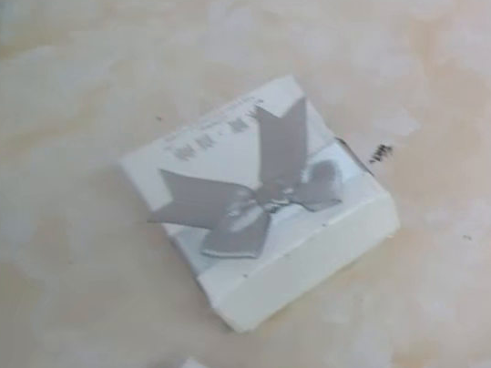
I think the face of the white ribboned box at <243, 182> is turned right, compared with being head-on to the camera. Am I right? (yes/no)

no

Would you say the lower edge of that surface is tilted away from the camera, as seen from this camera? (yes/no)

no

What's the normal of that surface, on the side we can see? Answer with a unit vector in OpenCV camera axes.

(-0.32, -0.57, -0.76)

